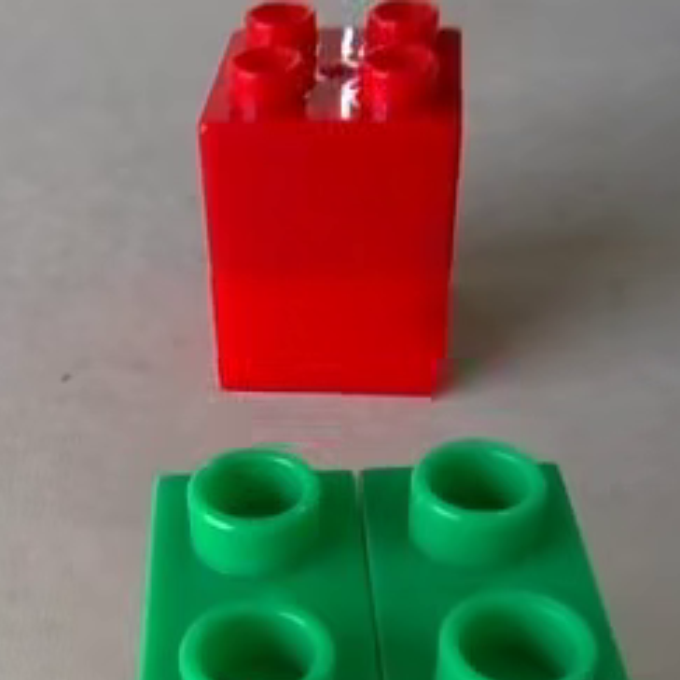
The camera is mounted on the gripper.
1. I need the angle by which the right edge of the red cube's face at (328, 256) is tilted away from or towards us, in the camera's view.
Towards us by 1°
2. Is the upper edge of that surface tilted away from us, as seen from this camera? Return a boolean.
False
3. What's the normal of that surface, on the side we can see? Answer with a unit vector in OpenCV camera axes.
(-0.01, 0.46, -0.89)
